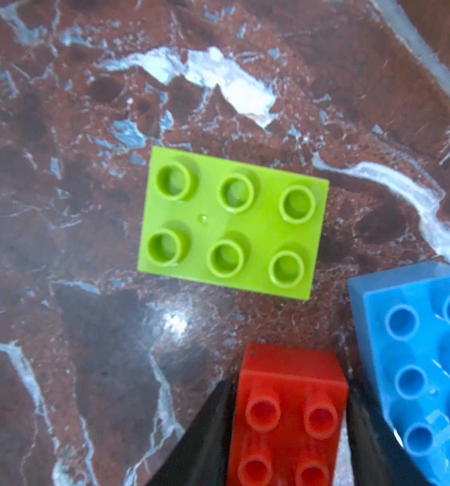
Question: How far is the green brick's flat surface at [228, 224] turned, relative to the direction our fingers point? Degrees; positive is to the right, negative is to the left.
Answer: 2

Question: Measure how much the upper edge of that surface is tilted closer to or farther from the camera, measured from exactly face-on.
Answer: Closer to the camera by 2 degrees

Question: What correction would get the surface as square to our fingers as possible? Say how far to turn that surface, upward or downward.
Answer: Turn it downward by 22 degrees

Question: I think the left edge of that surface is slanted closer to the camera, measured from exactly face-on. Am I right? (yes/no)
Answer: No

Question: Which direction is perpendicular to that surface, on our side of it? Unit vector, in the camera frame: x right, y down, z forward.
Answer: [-0.19, 0.09, -0.98]

